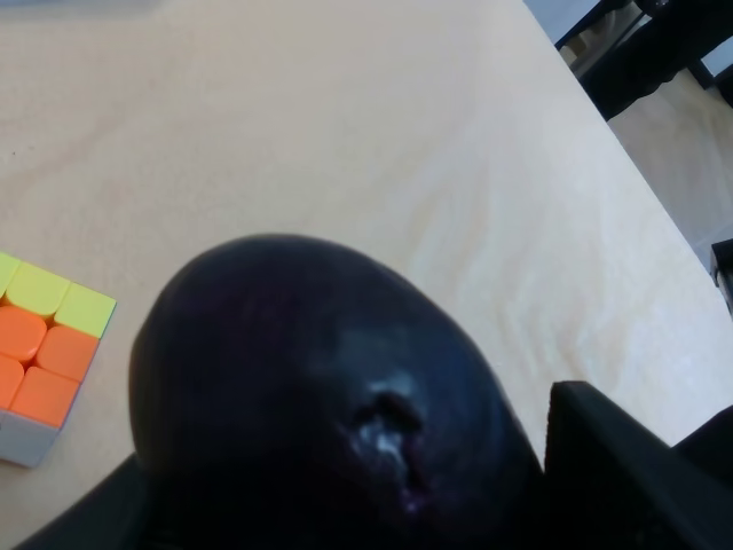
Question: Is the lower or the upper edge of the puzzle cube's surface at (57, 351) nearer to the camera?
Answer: lower

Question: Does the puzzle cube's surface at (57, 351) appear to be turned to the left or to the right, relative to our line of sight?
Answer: right

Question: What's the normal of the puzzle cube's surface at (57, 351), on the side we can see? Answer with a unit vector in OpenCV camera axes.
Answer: (0.50, -0.46, -0.73)

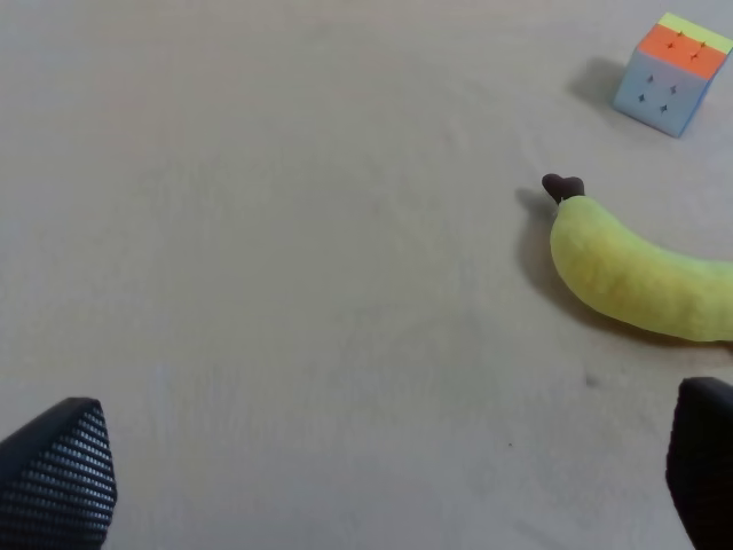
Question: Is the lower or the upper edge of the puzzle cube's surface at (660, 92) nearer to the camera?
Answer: upper

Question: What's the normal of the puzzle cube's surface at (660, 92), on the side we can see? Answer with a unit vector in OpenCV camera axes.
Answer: (-0.59, 0.64, -0.49)

